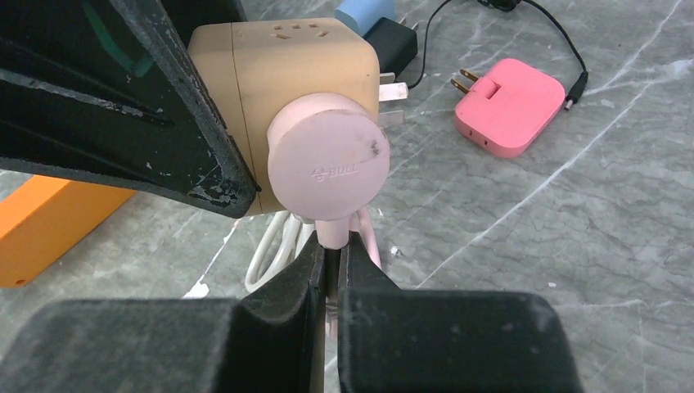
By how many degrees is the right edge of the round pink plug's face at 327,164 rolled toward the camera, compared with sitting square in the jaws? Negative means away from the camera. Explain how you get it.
Normal (right, down, forward): (0.18, 0.43, -0.88)
Line between the fingertips: (1.00, 0.00, -0.02)
Result: -12
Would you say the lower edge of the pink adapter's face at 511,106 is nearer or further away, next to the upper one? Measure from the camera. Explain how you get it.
Normal (right, down, forward): (-0.23, -0.34, -0.91)
Result: Nearer.
